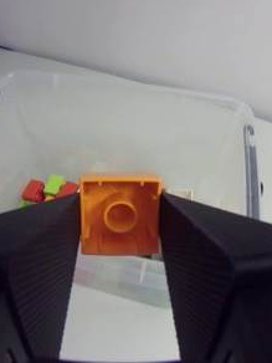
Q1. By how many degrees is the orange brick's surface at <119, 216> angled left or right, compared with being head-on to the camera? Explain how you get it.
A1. Normal (right, down, forward): x=0.06, y=0.07, z=-1.00
Result: 0 degrees

